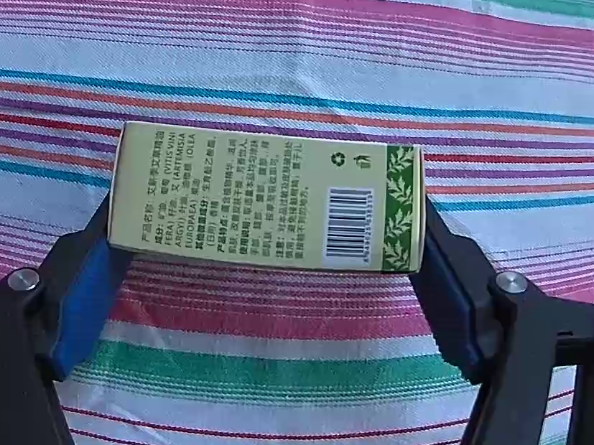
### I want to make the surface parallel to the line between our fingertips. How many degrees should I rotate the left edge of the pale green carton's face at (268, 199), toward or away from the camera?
Turn it 1 degree toward the camera.

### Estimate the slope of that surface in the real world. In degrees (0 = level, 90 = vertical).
5 degrees.

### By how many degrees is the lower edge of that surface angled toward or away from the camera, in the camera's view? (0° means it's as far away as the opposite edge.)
5 degrees toward the camera.

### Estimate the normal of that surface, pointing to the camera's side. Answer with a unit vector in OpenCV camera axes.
(0.05, -0.04, -1.00)

